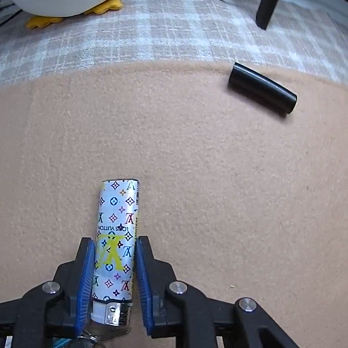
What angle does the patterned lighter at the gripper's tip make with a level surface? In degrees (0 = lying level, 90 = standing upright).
5°
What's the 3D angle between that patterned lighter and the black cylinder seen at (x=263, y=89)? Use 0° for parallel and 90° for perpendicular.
61°
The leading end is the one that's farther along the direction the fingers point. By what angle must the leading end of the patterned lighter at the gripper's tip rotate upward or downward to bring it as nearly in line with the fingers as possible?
turn it down by 57°
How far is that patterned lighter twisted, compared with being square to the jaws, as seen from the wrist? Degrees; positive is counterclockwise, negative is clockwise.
-3
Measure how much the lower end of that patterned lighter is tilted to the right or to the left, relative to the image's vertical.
left by 3°
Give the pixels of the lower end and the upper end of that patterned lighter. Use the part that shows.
(x=111, y=325) and (x=118, y=178)
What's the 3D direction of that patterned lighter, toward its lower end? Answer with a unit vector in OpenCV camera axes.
x=0.04, y=0.93, z=-0.37
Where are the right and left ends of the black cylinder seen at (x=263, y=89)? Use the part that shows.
(x=293, y=108) and (x=231, y=72)
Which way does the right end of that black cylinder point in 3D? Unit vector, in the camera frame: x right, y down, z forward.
x=0.88, y=0.46, z=-0.05
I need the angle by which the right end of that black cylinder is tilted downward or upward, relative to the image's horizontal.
down by 30°
